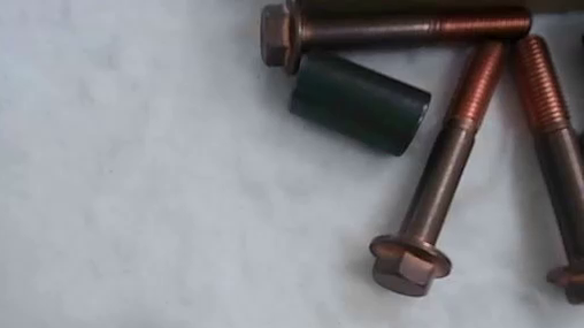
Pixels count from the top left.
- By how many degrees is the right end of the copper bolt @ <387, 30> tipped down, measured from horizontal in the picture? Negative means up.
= -3
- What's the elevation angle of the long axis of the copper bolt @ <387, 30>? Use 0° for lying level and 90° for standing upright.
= 7 degrees.
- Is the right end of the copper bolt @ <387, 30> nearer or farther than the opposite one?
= Farther.
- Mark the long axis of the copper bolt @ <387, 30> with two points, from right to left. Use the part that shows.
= <530, 25> and <261, 37>
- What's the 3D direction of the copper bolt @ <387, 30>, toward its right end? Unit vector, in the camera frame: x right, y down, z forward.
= x=0.97, y=-0.05, z=0.22
